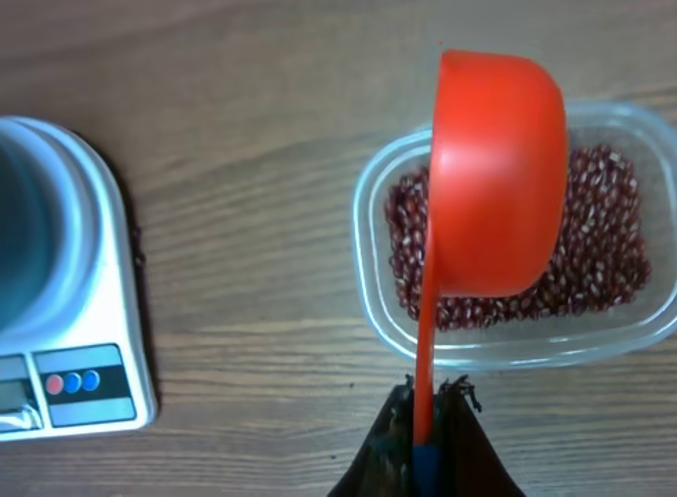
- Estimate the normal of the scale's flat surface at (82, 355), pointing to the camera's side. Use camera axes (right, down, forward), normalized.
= (-0.33, 0.15, -0.93)
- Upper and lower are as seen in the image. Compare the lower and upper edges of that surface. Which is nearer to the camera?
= upper
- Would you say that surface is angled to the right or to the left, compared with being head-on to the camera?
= left
